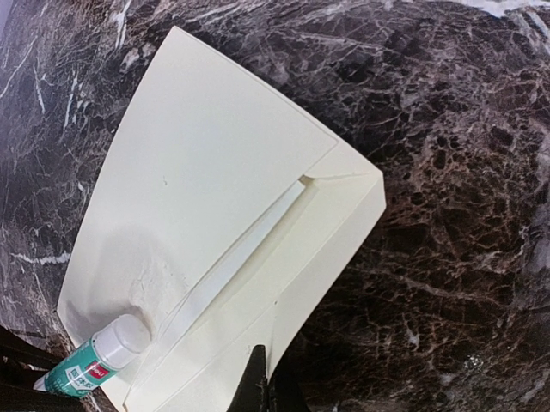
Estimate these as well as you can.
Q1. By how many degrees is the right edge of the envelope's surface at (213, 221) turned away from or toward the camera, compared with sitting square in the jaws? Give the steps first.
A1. Normal (right, down, forward): (-0.43, 0.02, -0.90)
Line between the fingertips: (1.00, -0.01, 0.02)
Result: 27 degrees toward

